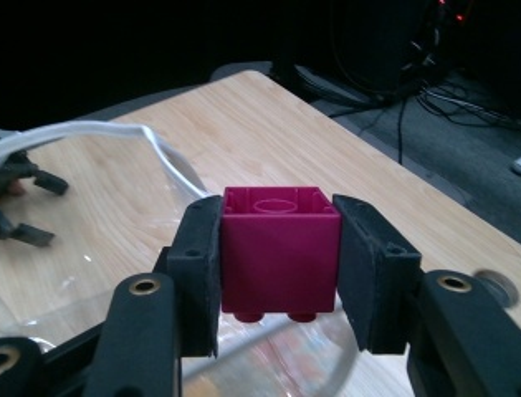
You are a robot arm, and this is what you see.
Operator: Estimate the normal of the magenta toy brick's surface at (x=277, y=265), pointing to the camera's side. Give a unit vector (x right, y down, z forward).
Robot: x=0.03, y=0.22, z=-0.97
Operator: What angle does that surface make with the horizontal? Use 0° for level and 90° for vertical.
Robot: 55 degrees
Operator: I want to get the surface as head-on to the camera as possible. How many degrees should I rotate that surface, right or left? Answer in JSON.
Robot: {"turn": "left", "degrees": 5}
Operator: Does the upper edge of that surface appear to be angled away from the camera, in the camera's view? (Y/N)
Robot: N
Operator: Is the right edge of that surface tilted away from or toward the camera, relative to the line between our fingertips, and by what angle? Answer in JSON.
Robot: {"direction": "toward", "degrees": 1}
